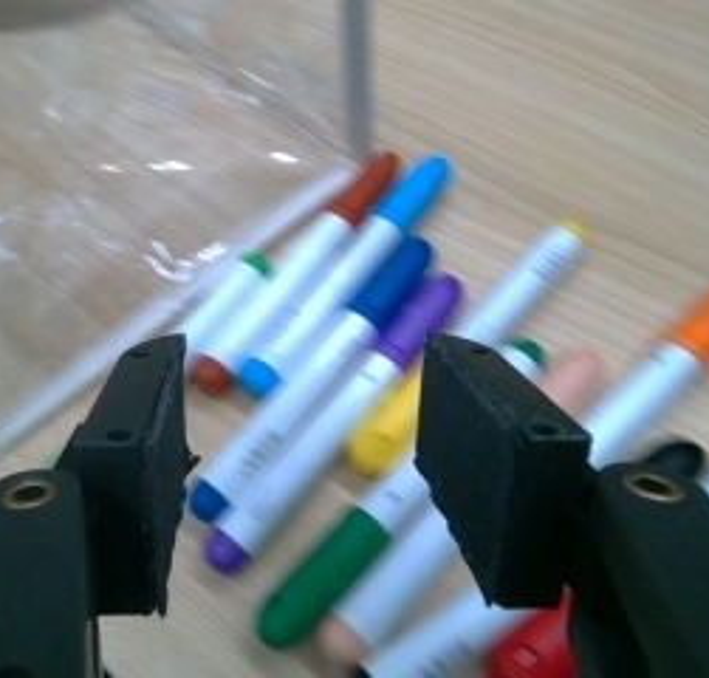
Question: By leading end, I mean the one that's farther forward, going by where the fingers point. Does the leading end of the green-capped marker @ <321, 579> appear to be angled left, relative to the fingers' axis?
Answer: No.

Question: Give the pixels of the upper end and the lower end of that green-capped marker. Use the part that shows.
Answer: <375, 520> and <263, 642>

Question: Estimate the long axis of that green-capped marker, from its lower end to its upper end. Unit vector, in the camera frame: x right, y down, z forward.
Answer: (0.66, -0.63, 0.41)

